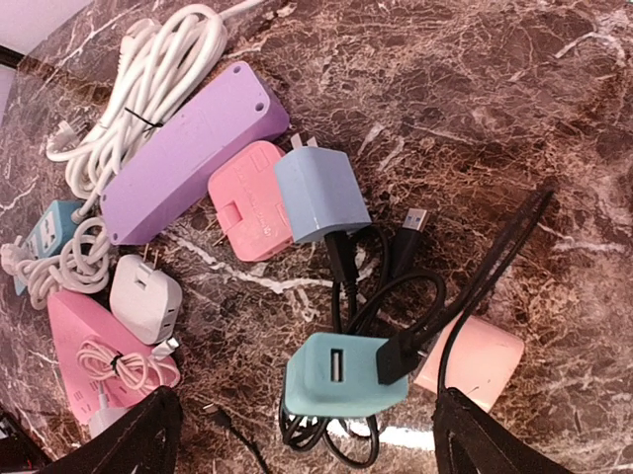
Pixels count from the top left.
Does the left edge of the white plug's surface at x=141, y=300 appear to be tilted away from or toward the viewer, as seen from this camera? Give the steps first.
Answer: Normal (right, down, forward): x=-0.32, y=-0.09, z=-0.94
Result: Away.
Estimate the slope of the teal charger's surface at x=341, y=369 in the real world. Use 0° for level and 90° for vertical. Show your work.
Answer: Normal (right, down, forward): x=0.24, y=-0.41, z=-0.88
Up: x=-0.34, y=-0.06, z=-0.94
Result: 40°.
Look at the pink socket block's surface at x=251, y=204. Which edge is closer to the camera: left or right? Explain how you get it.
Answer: Normal (right, down, forward): x=-0.37, y=-0.03, z=-0.93
Result: Right.
